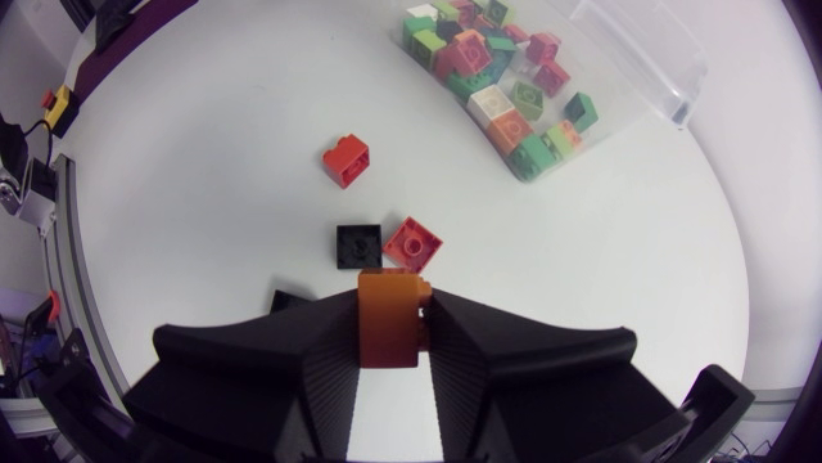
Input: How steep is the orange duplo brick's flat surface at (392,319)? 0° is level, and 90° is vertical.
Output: 13°
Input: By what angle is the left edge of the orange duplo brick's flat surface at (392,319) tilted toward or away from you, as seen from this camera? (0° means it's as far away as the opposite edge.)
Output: 1° toward
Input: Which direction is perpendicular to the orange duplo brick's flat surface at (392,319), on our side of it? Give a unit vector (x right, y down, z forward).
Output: (0.07, -0.02, -1.00)
